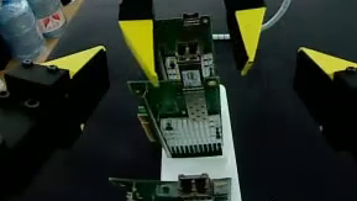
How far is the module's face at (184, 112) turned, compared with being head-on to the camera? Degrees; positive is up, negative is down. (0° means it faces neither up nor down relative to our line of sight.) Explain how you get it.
Normal (right, down, forward): (-0.01, 0.78, -0.63)
Result: -54
